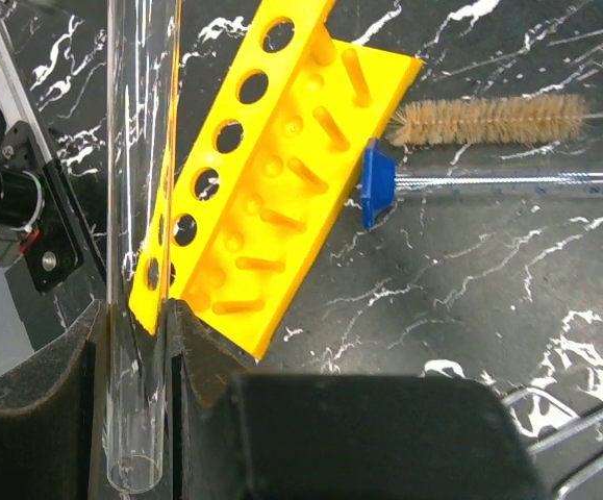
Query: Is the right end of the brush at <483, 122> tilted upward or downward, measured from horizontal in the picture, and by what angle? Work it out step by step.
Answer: Ends: right <602, 117>; left <388, 124>
Result: 2° upward.
